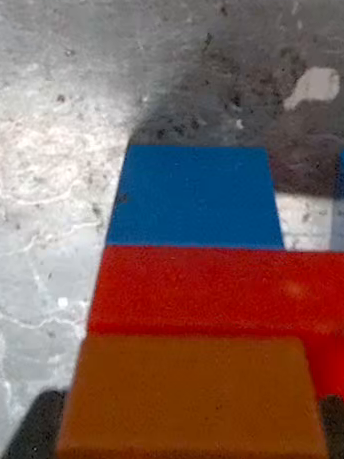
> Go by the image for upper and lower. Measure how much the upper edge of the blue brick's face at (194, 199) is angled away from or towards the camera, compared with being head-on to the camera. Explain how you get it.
Normal (right, down, forward): [-0.02, -0.82, -0.58]
Result: 57° away
